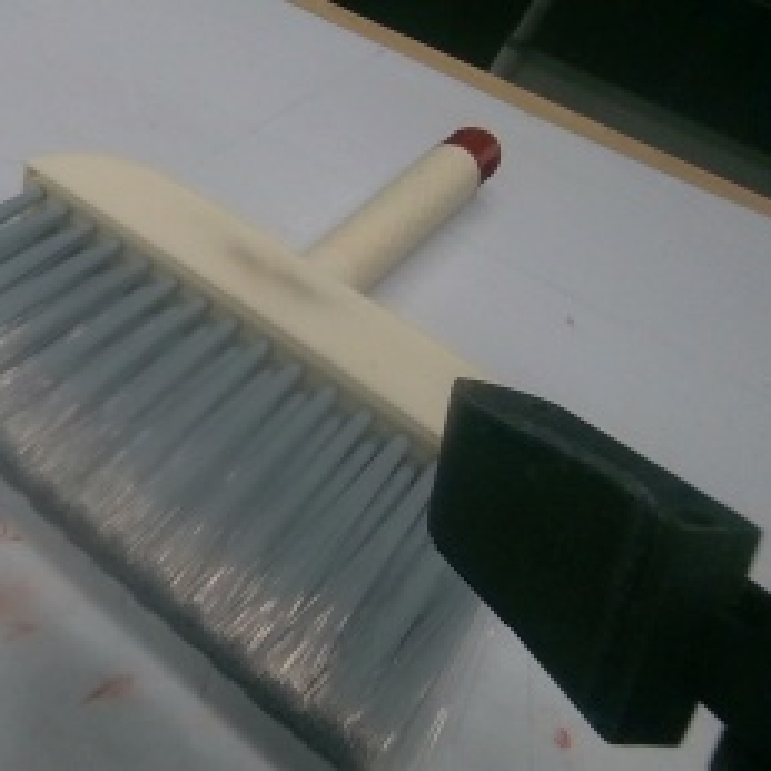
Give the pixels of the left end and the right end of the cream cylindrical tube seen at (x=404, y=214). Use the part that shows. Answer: (x=325, y=283) and (x=493, y=136)
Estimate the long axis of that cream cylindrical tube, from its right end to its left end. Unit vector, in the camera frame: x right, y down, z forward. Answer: (-0.41, 0.50, -0.76)
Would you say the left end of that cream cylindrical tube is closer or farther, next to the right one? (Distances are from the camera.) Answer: closer
